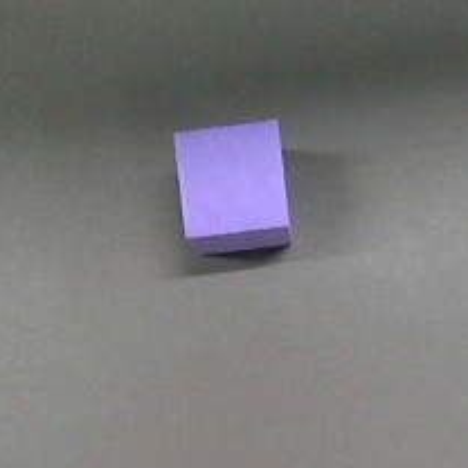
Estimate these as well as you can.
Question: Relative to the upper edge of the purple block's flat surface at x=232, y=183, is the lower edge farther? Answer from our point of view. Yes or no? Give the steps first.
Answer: Normal (right, down, forward): [-0.13, -0.22, -0.97]
Result: No

